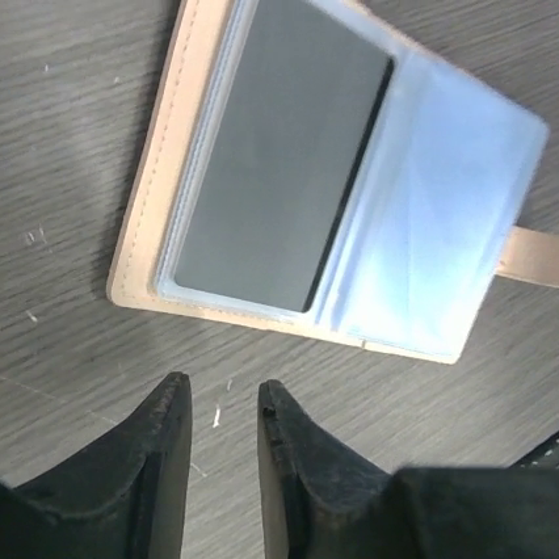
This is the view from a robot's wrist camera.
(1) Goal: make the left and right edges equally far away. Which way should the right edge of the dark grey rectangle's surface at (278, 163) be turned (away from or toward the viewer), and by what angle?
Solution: Turn it toward the viewer by 33 degrees
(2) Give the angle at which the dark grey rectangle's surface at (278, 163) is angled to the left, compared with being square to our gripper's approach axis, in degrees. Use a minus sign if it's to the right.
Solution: -32
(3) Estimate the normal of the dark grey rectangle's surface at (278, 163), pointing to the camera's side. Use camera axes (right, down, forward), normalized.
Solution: [0.54, 0.25, -0.80]
